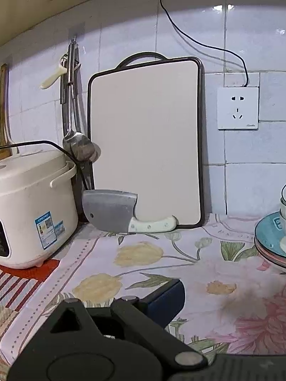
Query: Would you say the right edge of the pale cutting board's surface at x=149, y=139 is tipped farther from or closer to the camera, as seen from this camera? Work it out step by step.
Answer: Normal (right, down, forward): (-0.39, 0.20, -0.90)
Result: closer to the camera
